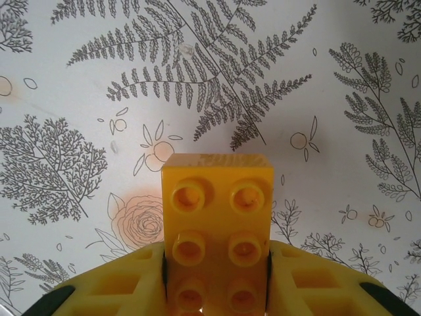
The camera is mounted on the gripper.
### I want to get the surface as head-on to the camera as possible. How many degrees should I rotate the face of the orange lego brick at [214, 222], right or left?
0 degrees

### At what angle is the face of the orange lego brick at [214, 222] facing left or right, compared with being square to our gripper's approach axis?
Left by 1 degree

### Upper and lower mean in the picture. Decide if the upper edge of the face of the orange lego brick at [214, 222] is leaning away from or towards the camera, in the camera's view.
Towards

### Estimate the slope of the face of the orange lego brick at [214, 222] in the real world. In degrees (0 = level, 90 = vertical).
7 degrees

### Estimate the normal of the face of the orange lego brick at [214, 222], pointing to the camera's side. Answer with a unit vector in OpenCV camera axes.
[-0.02, 0.18, -0.98]

